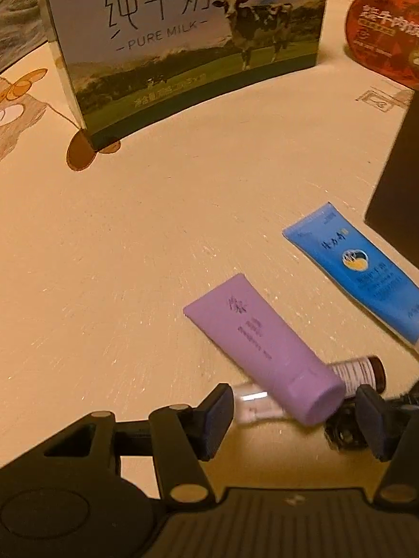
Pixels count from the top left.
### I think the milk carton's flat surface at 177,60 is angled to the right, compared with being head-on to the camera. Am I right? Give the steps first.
Normal (right, down, forward): (0.54, 0.70, -0.46)
Result: yes

